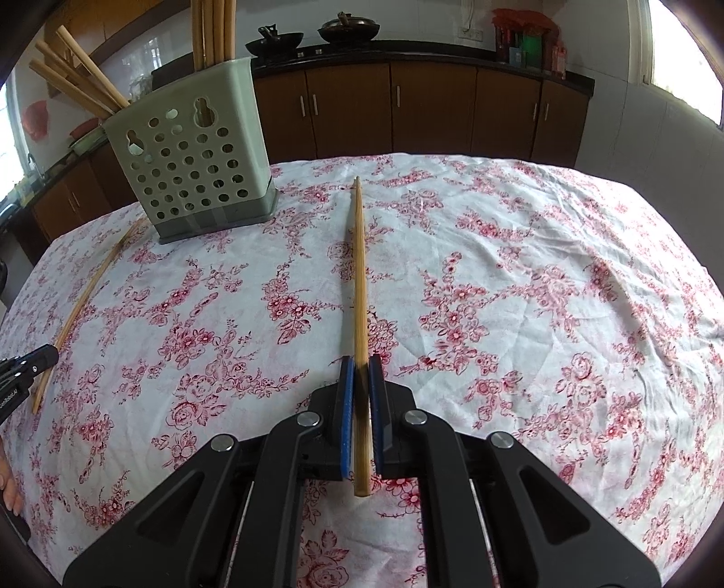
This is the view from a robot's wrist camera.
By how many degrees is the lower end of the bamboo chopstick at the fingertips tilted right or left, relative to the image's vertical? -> right by 1°
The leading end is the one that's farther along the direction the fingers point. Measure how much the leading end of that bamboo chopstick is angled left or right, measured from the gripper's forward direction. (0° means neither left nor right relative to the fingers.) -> left by 1°
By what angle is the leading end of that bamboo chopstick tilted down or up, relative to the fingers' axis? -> up by 34°
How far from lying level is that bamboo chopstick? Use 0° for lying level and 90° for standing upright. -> 0°
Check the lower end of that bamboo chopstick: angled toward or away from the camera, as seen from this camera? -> toward
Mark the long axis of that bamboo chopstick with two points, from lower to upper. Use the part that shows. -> (x=363, y=496) and (x=359, y=176)
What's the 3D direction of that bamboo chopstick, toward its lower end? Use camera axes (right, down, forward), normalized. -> [0.01, 0.75, -0.66]
